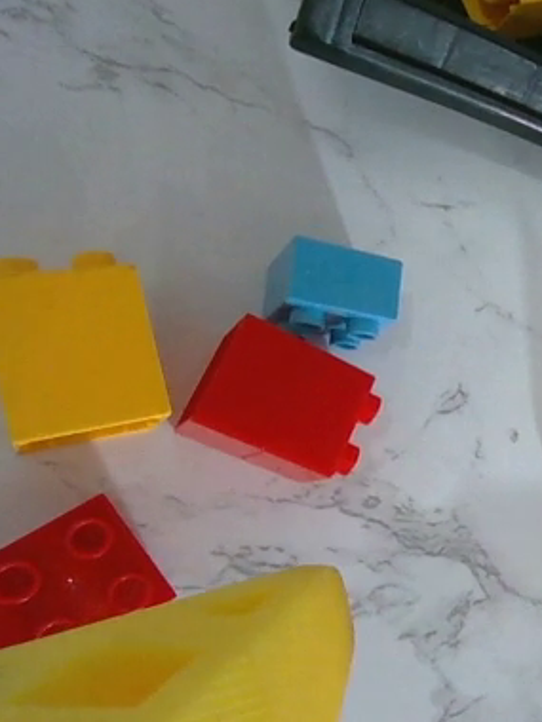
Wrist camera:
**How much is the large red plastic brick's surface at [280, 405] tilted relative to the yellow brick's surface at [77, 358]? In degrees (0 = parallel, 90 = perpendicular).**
2°.

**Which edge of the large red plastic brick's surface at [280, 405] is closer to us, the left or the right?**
Left.

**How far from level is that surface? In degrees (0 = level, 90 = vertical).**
0°.

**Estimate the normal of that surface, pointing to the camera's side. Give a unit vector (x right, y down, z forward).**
(0.22, -0.17, -0.96)

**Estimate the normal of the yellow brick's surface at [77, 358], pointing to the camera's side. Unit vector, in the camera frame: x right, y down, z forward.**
(0.19, -0.18, -0.96)

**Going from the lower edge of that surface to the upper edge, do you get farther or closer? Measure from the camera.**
Farther.

